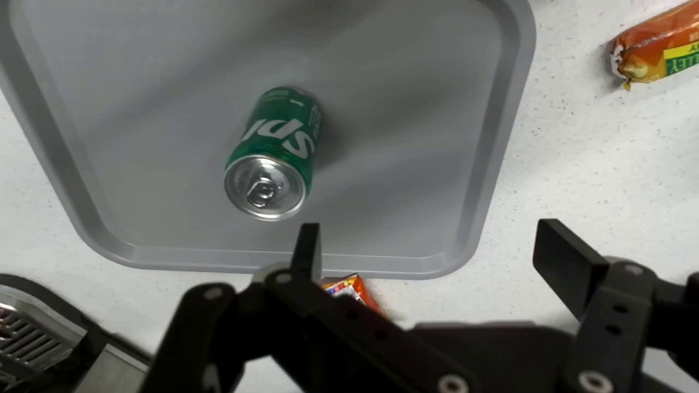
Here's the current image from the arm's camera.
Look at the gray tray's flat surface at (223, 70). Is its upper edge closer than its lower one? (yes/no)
Yes.
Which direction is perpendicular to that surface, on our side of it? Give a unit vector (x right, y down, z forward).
[-0.03, 0.61, -0.79]
